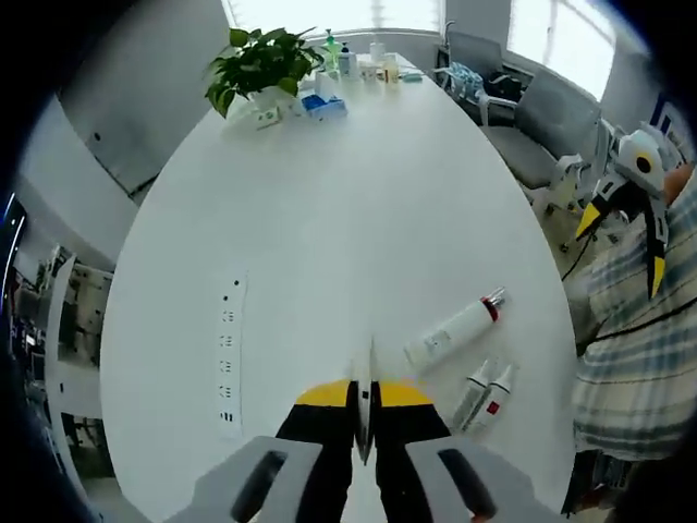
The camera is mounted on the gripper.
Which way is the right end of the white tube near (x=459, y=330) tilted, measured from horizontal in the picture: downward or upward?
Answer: Upward.
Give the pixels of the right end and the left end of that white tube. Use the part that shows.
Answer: (x=507, y=294) and (x=409, y=362)
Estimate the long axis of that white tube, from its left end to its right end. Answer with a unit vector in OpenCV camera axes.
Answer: [0.88, -0.47, 0.06]
